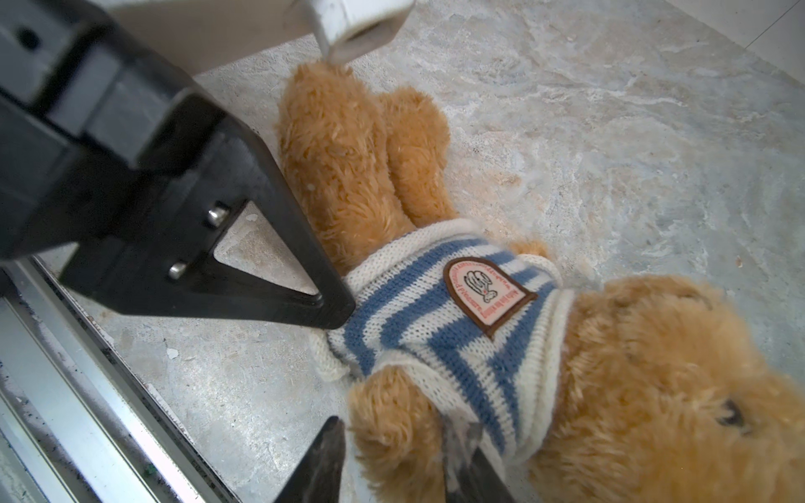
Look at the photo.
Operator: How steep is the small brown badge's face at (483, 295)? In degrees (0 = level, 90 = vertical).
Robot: 22 degrees.
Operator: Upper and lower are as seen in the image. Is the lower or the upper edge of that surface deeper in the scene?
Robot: Upper.
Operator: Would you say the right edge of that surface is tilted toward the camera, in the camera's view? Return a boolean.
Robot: False
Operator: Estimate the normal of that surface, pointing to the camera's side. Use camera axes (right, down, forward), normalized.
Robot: x=0.21, y=-0.68, z=-0.70
